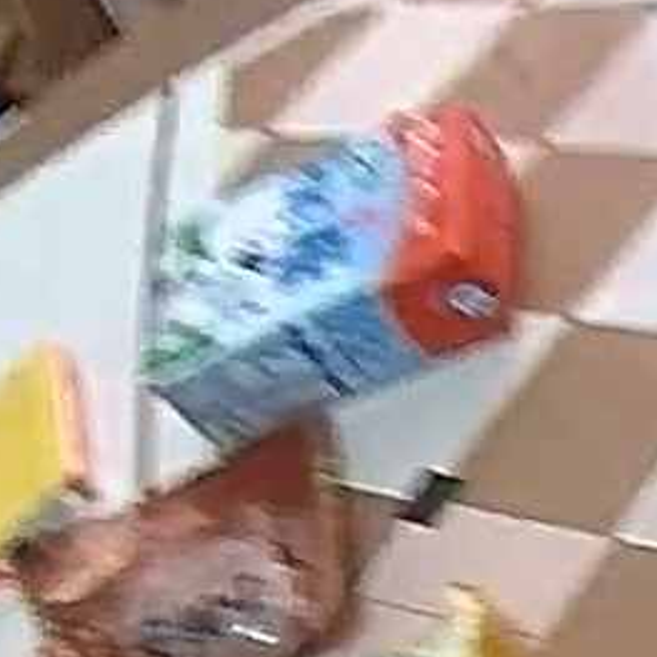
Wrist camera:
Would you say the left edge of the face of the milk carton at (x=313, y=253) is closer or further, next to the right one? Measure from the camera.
further
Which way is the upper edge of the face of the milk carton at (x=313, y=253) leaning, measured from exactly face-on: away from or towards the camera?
away from the camera
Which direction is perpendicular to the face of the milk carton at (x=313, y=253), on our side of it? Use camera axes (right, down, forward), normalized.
(-0.50, -0.55, -0.67)
